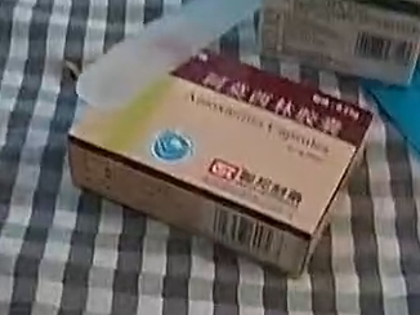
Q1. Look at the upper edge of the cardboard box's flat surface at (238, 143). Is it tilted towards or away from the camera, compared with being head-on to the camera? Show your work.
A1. Normal (right, down, forward): (0.06, -0.66, -0.75)
Result: Away from the camera

